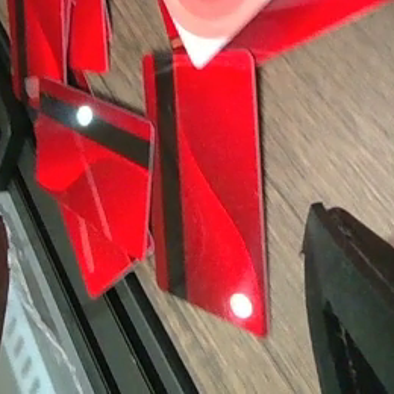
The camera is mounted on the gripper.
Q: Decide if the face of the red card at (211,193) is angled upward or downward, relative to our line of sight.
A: down
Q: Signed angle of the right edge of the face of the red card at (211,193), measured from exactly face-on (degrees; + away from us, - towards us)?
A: -48
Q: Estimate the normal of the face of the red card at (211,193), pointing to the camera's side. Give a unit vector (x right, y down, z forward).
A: [-0.74, 0.20, -0.64]
